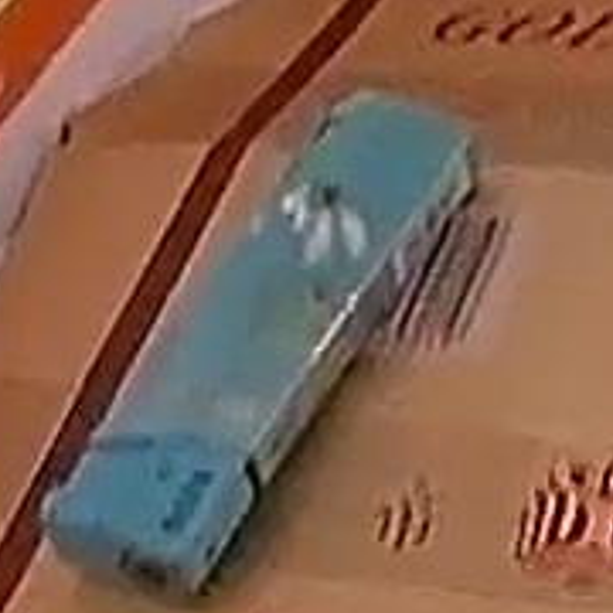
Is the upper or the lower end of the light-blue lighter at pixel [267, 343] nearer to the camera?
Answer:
lower
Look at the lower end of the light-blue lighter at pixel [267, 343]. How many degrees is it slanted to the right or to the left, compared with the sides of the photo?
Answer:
left by 34 degrees
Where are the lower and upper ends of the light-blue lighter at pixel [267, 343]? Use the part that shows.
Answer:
[104, 588] and [433, 101]
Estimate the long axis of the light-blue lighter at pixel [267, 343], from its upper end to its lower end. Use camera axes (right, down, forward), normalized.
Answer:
[-0.48, 0.71, -0.51]
